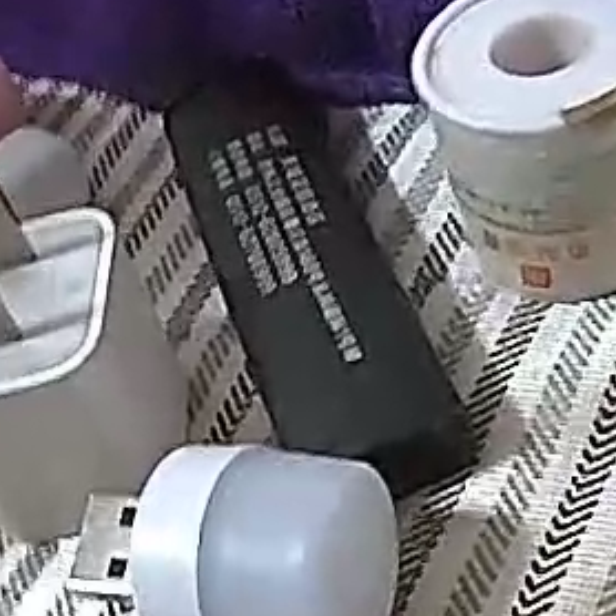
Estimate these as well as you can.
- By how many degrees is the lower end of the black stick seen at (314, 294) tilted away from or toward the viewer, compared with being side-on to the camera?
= Toward by 48 degrees
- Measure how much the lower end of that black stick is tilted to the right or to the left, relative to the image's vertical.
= Right by 26 degrees
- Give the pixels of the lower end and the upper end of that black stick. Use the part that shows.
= (419, 505) and (214, 81)
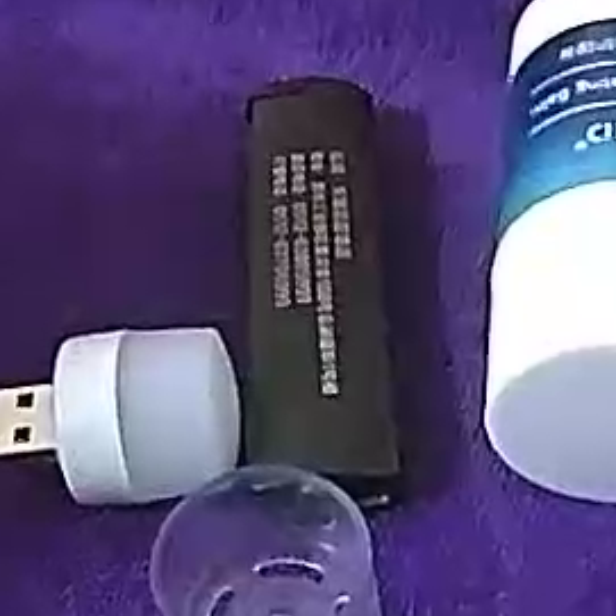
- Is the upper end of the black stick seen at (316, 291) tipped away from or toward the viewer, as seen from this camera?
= Away
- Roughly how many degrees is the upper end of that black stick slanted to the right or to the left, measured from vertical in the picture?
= Left by 2 degrees
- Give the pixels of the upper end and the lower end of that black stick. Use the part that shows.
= (311, 79) and (323, 504)
